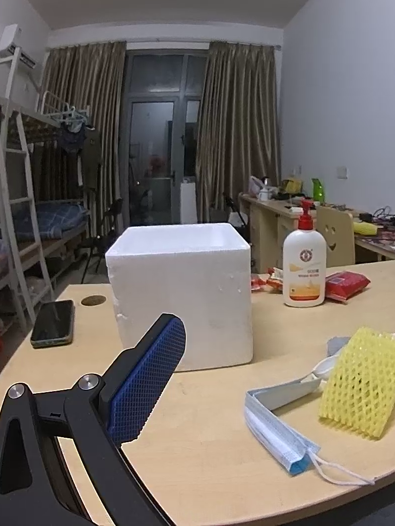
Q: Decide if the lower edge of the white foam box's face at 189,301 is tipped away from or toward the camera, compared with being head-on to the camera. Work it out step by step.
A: Normal (right, down, forward): x=0.05, y=0.28, z=-0.96
Result: away
